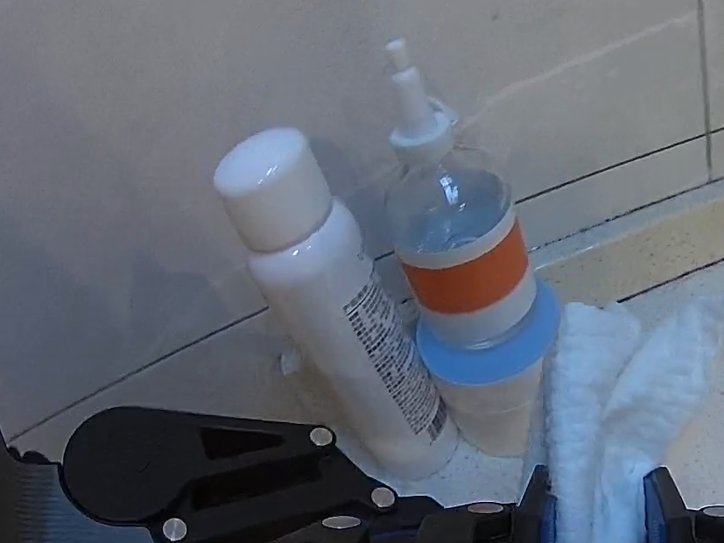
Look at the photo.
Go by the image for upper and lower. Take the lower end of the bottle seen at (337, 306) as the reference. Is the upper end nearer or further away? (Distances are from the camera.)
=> Nearer.
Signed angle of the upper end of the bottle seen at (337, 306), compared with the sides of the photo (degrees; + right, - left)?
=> -29
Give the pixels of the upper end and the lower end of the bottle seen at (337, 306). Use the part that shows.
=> (250, 137) and (435, 470)
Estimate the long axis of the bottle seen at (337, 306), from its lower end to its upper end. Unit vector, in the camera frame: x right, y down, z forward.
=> x=-0.37, y=-0.73, z=-0.57
